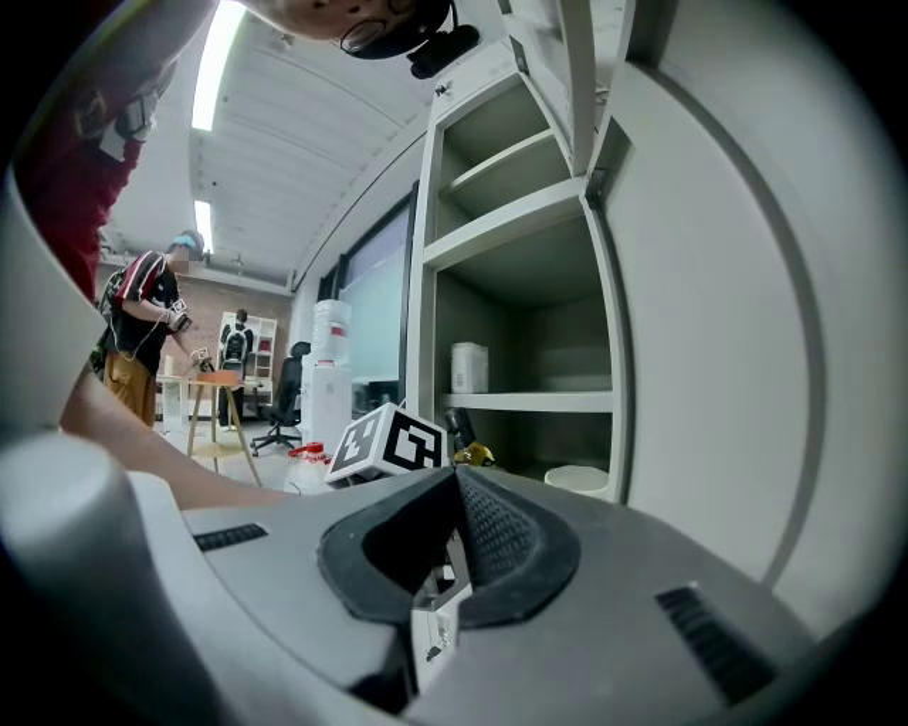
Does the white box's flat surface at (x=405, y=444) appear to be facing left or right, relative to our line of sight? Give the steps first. Normal (right, down, forward): x=0.61, y=-0.68, z=-0.41
Result: right
